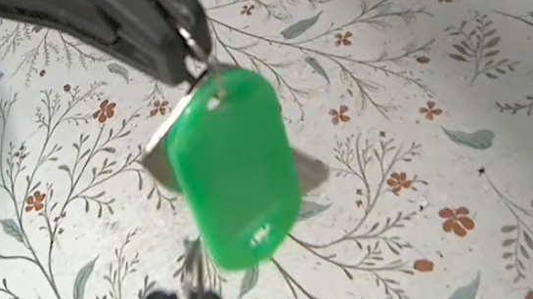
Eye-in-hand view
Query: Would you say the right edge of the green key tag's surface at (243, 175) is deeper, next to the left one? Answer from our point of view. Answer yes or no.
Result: yes
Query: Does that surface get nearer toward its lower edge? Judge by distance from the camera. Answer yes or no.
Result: no
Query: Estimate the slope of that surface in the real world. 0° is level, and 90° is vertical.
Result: 81 degrees
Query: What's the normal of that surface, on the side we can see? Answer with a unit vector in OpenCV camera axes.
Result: x=0.49, y=0.48, z=-0.73
